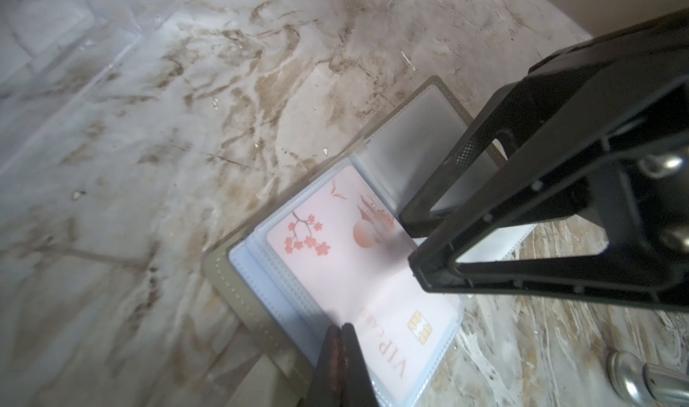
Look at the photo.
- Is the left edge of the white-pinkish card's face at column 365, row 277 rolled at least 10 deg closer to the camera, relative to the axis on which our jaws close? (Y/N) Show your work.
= Normal (right, down, forward): [0.37, -0.30, -0.88]
Line between the fingertips: [1.00, 0.00, 0.01]
Result: Y
